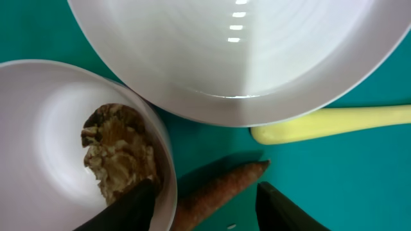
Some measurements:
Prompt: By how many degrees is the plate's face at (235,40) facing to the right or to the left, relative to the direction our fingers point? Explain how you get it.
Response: Normal (right, down, forward): [-0.03, 0.19, -0.98]
Fingers: [0.01, -0.44, 0.90]
Result: left by 2°

